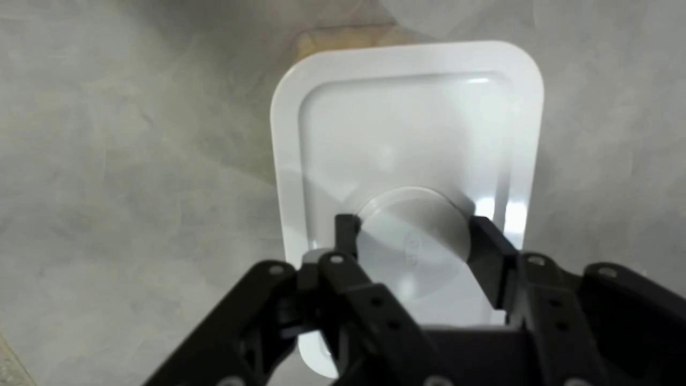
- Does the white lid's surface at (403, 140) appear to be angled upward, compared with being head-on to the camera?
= Nope.
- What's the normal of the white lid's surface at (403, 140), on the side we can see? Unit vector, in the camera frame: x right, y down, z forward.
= (0.04, 0.36, -0.93)
